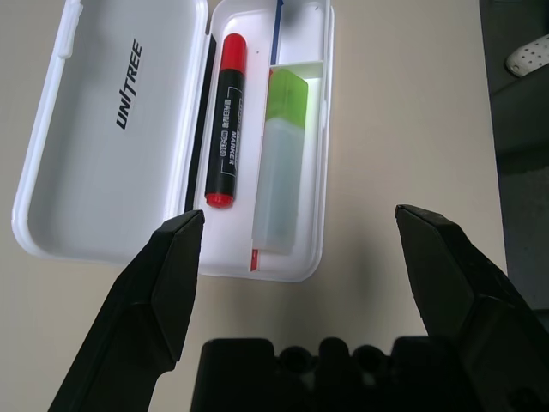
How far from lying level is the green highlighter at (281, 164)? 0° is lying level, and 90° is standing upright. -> 3 degrees
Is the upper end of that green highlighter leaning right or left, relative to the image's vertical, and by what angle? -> 6 degrees right
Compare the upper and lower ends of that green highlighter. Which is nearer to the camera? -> Lower
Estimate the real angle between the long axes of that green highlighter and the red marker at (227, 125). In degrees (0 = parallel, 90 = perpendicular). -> 5 degrees
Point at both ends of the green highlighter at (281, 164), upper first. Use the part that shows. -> (290, 70) and (272, 252)
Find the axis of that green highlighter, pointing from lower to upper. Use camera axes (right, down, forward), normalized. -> x=0.10, y=-0.98, z=0.17
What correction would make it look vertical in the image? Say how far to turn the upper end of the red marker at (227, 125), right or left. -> Turn it 7 degrees left
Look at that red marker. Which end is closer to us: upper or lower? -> Lower
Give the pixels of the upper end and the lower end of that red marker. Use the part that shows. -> (238, 34) and (217, 208)
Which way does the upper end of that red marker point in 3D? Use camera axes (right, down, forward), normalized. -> x=0.08, y=-0.97, z=0.25
